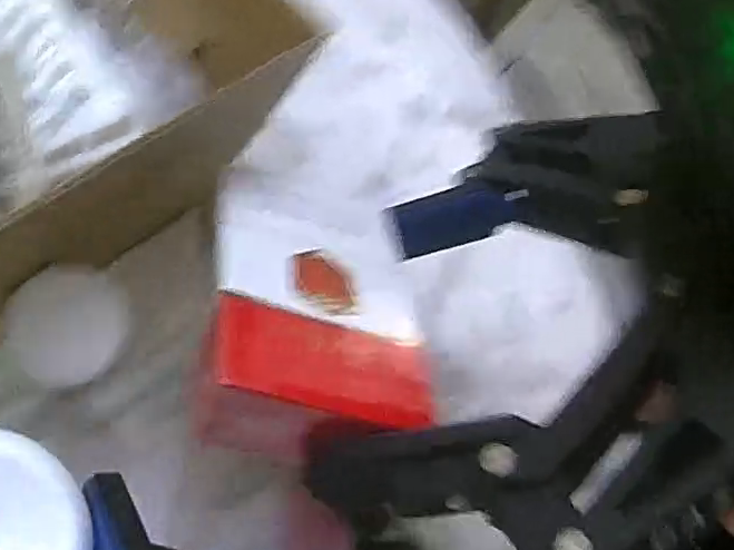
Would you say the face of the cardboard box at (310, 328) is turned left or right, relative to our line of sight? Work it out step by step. Normal (right, down, forward): (0.45, -0.68, -0.58)
Result: Right.
